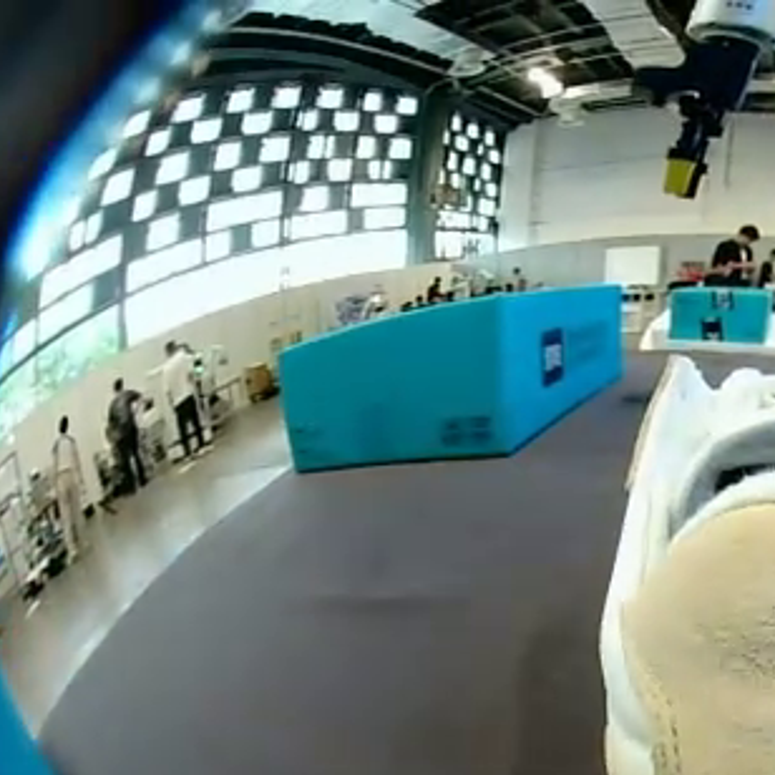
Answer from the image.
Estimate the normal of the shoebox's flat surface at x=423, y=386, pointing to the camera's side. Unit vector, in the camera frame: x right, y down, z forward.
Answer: [-0.61, 0.24, -0.75]
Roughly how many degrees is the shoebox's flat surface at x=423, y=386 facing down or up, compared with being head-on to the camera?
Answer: 17° down.
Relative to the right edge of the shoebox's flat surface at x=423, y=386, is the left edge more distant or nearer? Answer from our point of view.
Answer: More distant.
